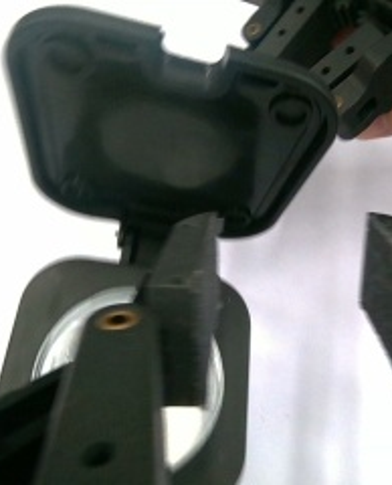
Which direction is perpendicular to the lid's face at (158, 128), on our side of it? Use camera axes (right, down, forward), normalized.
[-0.11, 0.87, -0.49]
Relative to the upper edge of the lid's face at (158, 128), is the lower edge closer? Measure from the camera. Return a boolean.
False
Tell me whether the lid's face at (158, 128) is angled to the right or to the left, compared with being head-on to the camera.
Left
